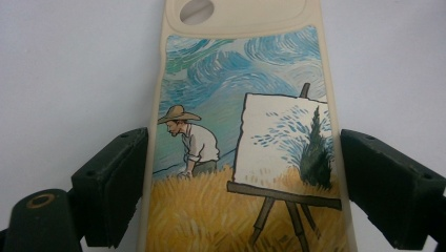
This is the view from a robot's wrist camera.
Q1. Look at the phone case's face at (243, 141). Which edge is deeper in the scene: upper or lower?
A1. upper

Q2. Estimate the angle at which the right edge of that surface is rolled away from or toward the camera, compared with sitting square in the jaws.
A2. 1 degree toward

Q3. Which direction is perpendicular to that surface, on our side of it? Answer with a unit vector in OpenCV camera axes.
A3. x=-0.02, y=-0.34, z=-0.94

